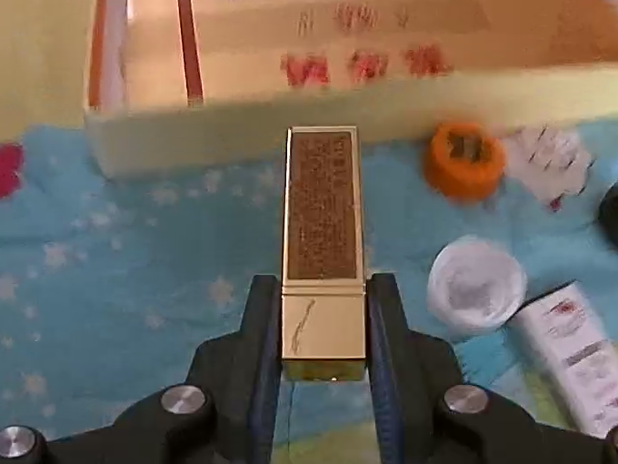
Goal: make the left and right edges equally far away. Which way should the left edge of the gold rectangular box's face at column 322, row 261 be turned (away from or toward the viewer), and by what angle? 0°
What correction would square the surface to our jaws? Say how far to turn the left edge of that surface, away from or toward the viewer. 0°
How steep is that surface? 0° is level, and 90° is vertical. 9°
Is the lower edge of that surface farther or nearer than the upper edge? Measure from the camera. nearer
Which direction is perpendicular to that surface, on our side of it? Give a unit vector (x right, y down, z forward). (-0.02, -0.44, -0.90)
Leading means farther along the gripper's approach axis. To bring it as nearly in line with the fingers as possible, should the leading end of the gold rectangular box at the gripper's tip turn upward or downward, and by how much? turn it downward by 40°
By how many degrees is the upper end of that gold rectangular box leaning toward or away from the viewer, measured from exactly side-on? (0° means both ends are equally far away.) away from the viewer by 25°
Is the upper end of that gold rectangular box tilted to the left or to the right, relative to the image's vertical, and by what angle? to the left by 1°
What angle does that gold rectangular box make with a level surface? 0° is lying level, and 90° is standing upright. 7°
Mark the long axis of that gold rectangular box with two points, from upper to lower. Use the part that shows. column 322, row 126 and column 325, row 381
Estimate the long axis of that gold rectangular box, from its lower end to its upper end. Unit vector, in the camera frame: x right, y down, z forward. (0.00, -0.90, 0.43)
